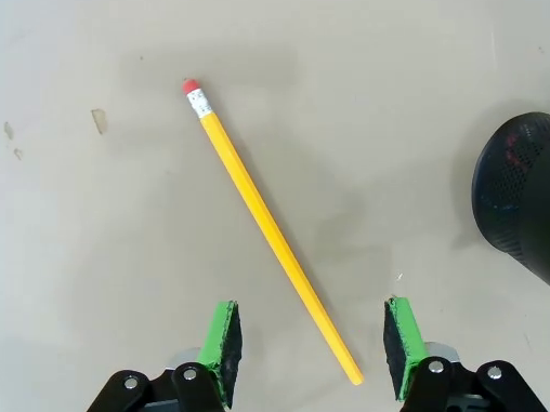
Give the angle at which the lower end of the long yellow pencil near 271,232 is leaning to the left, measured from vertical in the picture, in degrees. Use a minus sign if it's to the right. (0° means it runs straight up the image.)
-29
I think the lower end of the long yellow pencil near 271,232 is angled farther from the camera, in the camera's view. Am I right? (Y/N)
Y
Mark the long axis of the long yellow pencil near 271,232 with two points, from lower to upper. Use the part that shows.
359,383 and 188,79
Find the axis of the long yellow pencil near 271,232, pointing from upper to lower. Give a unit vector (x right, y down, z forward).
[0.46, 0.85, 0.24]
